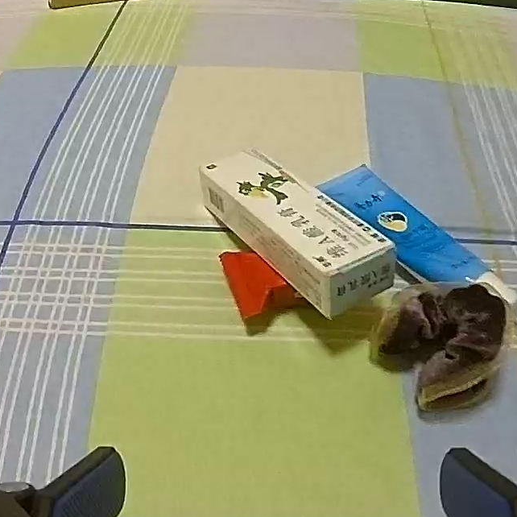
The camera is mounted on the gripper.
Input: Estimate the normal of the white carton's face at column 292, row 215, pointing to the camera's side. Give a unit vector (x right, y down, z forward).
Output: [-0.09, -0.80, -0.59]
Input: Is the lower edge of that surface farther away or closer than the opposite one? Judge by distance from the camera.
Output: Closer.
